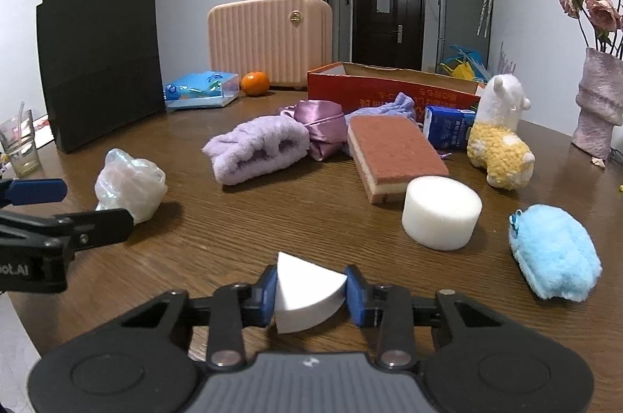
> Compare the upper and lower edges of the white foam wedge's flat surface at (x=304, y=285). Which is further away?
The upper edge
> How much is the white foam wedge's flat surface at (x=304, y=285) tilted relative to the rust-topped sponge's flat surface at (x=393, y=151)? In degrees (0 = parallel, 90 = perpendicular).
8 degrees
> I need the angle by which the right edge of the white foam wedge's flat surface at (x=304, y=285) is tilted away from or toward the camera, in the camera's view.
Away from the camera by 7 degrees
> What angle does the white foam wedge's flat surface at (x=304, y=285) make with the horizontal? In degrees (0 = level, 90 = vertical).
13 degrees
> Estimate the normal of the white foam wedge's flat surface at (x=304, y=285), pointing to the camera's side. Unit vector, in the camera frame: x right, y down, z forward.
x=0.13, y=-0.72, z=-0.69
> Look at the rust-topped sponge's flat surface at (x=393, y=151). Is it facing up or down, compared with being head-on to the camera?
Up
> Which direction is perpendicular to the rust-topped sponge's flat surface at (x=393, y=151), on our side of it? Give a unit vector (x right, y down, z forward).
x=0.00, y=-0.68, z=-0.73
